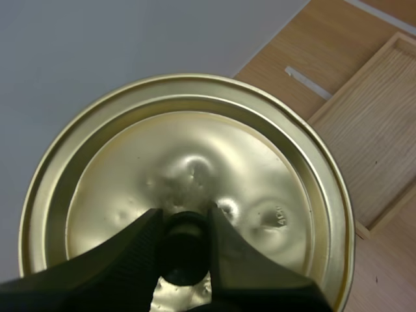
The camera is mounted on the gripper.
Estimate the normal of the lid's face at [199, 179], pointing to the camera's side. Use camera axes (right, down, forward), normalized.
[-0.01, 0.06, -1.00]
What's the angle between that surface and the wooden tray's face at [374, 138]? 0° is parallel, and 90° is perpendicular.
23 degrees
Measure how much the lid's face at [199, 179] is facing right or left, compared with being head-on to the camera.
left by 3 degrees
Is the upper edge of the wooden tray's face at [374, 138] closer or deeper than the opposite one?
deeper
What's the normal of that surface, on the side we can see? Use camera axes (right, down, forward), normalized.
[-0.23, -0.26, -0.94]
